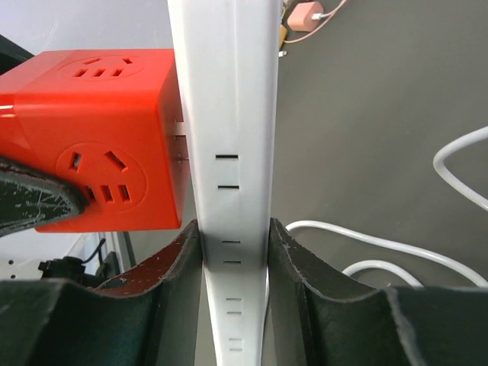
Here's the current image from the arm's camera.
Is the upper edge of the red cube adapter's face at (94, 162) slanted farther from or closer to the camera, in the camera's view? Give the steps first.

Normal (right, down, forward): [0.10, 0.58, -0.81]
Result: closer

